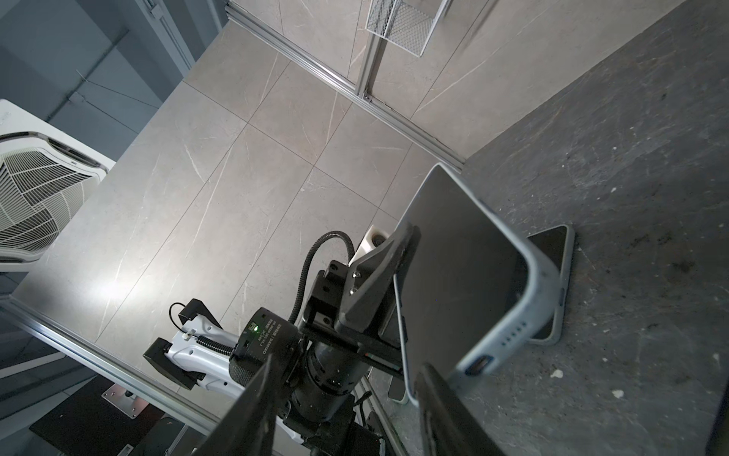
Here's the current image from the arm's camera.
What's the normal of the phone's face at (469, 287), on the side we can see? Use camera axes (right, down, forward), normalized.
x=-0.90, y=-0.41, z=-0.12
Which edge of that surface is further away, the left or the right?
left
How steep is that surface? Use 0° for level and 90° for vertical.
6°
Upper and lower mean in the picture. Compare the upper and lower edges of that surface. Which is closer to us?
lower
